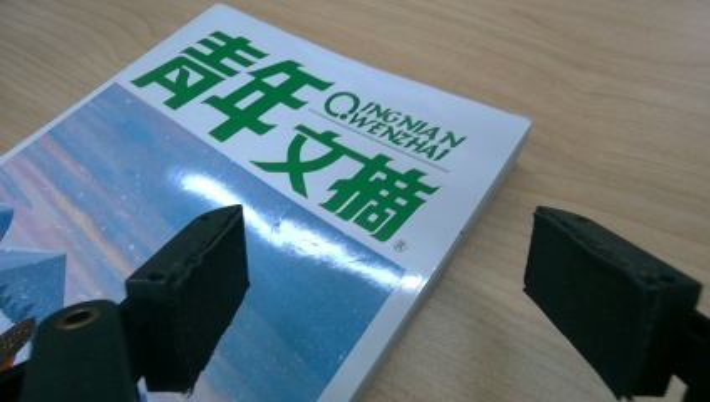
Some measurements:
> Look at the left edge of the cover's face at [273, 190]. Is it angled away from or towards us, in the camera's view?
away
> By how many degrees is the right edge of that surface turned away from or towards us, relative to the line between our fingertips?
towards by 7 deg
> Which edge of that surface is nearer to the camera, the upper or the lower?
lower
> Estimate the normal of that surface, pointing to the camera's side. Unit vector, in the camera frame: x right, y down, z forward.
(-0.11, -0.50, -0.86)
